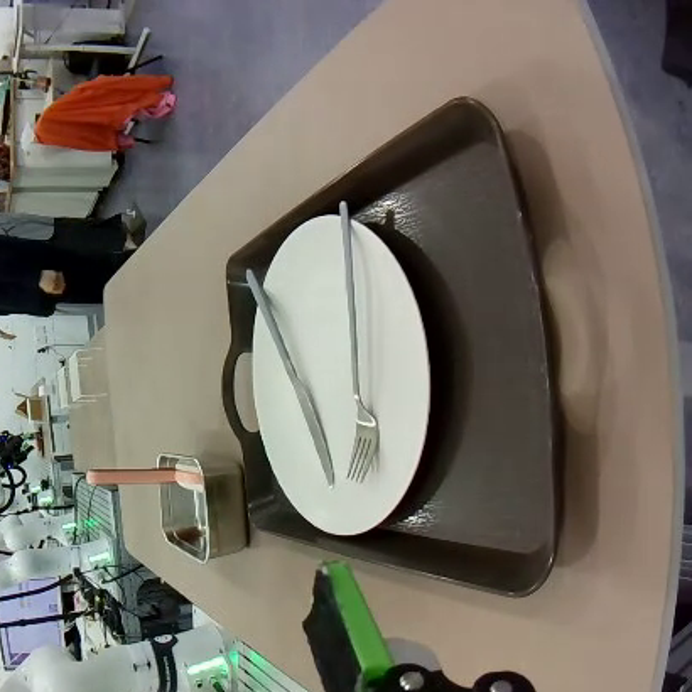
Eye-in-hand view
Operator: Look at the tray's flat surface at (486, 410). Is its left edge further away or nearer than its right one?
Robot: further away
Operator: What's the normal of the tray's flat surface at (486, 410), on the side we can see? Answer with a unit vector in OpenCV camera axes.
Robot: x=-0.77, y=0.03, z=-0.64
